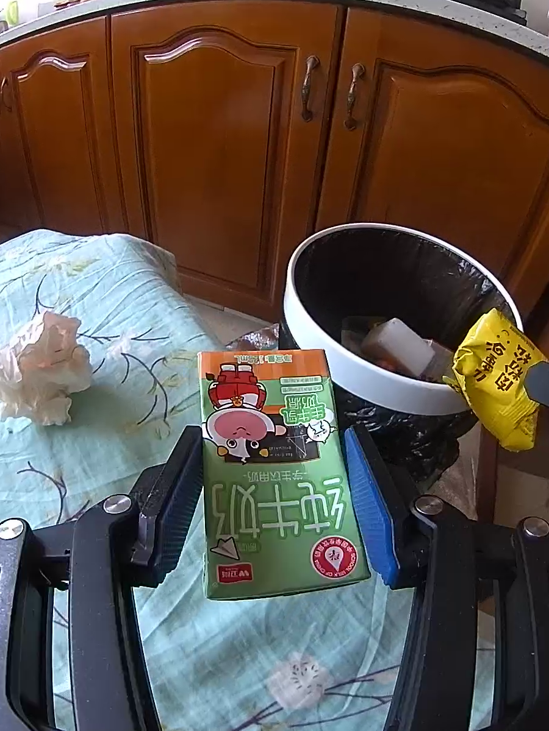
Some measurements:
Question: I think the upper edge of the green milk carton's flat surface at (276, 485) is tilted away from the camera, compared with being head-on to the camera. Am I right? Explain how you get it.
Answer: Normal (right, down, forward): x=0.10, y=-0.55, z=-0.83
Result: Yes.

